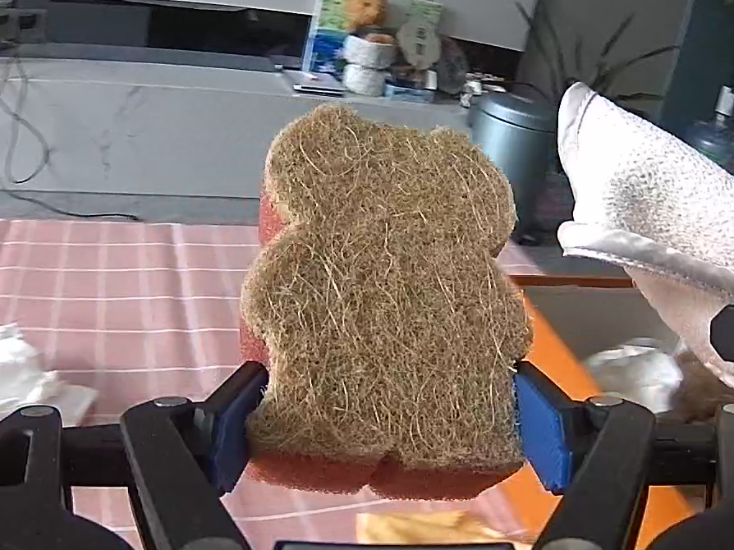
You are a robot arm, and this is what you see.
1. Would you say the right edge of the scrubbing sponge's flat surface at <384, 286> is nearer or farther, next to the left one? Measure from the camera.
farther
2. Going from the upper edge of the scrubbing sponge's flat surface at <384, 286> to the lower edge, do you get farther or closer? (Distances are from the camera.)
closer
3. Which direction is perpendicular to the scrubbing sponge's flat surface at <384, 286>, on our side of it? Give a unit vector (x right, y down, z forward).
(0.19, -0.57, -0.80)
